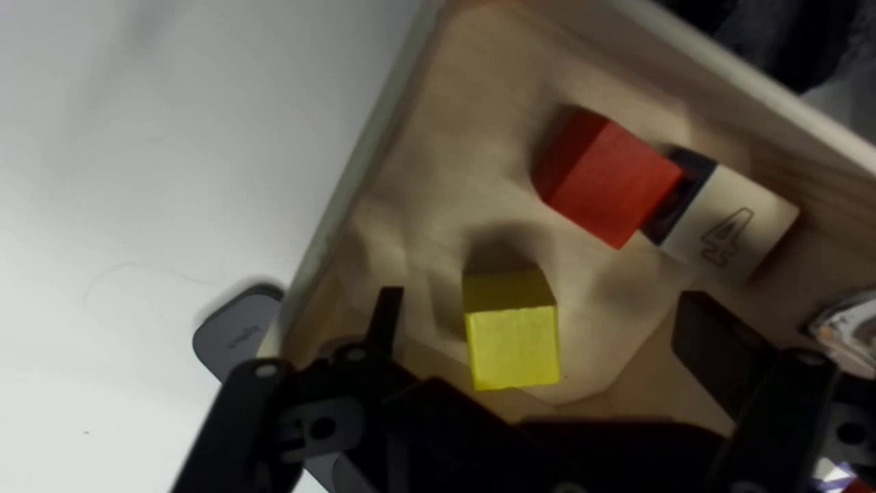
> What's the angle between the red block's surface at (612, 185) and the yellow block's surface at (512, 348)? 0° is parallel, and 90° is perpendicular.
3 degrees
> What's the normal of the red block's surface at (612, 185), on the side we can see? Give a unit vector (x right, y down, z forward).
x=-0.02, y=0.37, z=-0.93
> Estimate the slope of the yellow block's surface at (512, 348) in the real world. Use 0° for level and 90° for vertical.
2 degrees
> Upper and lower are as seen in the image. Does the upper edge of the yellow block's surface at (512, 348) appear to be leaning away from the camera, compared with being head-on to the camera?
no
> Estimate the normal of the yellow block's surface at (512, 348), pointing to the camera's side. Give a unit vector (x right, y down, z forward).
x=-0.03, y=0.33, z=-0.94
